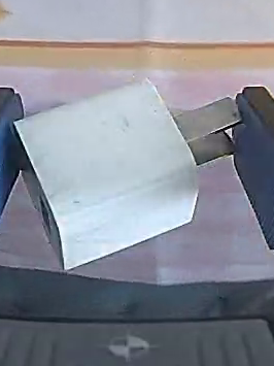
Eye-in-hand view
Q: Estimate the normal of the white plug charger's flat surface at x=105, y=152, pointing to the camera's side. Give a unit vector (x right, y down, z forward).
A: [0.07, -0.49, -0.87]
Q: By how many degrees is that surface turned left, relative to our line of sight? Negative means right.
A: -2
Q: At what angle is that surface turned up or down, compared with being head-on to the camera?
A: up by 32°
